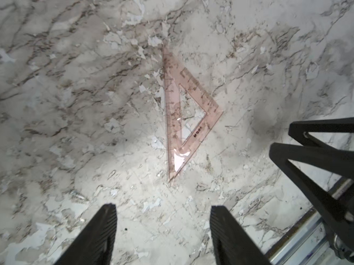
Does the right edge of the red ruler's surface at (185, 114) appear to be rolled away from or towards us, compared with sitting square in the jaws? Away.
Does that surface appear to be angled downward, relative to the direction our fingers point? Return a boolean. False
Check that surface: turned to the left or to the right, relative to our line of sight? Right.
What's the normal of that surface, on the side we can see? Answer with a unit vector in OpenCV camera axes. (0.39, 0.18, -0.90)
